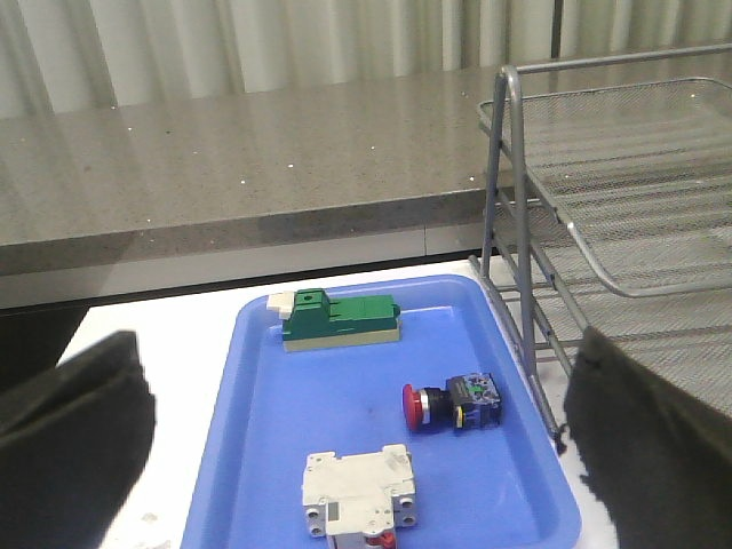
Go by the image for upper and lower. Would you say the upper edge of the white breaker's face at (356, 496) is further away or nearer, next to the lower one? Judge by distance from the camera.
further away
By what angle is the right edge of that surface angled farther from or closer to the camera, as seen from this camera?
closer by 6 degrees
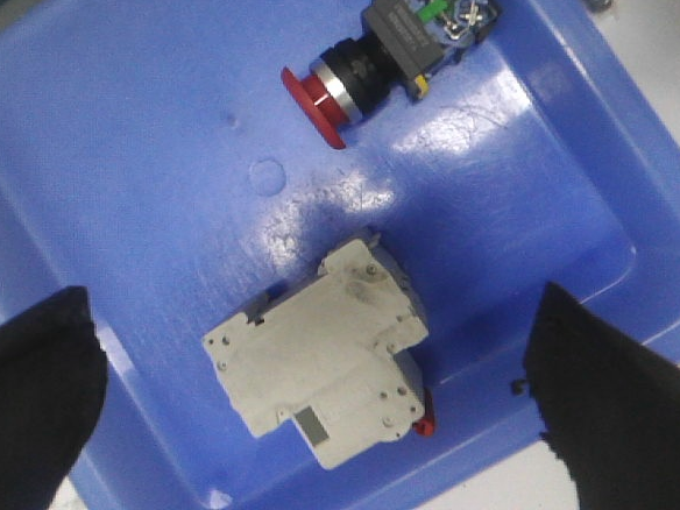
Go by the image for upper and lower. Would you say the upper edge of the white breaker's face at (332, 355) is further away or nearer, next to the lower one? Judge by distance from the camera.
nearer
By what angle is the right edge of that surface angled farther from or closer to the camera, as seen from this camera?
closer by 7 degrees
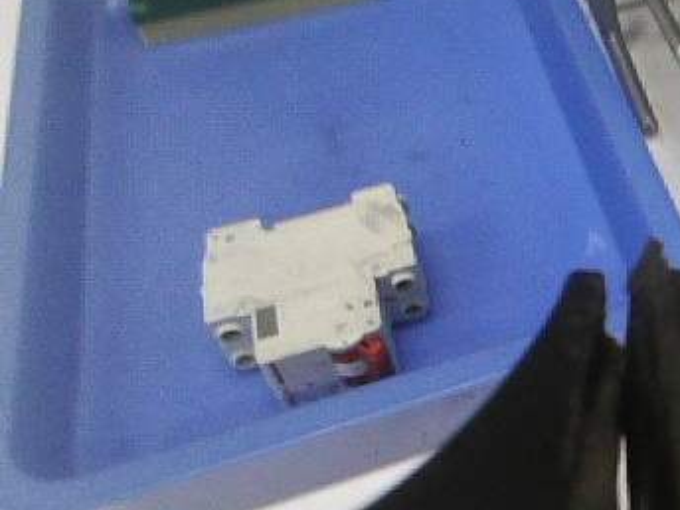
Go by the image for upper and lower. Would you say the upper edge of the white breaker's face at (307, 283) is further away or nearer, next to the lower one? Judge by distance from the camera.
further away
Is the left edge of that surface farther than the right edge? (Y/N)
Y
